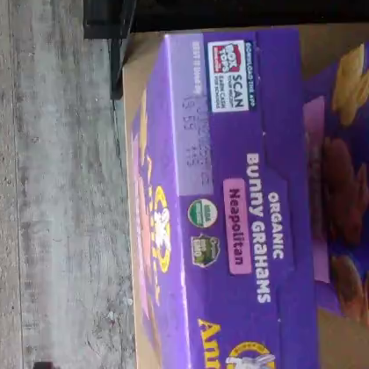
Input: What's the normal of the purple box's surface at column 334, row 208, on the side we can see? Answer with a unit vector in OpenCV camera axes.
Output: (-0.99, 0.01, -0.16)
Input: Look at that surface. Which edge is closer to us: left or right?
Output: The right edge
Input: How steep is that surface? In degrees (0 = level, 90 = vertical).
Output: 88°
